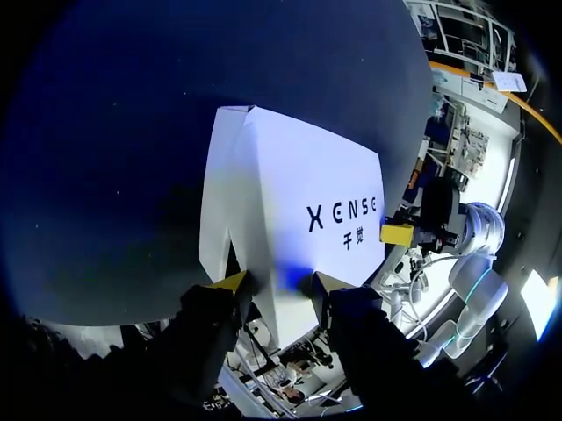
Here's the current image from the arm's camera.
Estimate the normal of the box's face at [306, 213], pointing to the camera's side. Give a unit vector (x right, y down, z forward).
(0.67, 0.01, -0.74)
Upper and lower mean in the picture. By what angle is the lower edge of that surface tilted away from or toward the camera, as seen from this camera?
Away from the camera by 2 deg.
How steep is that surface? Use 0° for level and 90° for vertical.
27 deg.
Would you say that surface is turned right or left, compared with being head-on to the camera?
Right.
